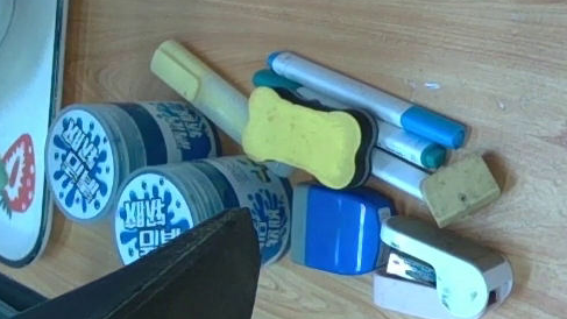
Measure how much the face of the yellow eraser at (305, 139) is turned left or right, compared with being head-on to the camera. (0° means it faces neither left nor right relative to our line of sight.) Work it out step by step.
Normal (right, down, forward): x=-0.65, y=0.04, z=-0.76
Result: Left by 39 degrees.
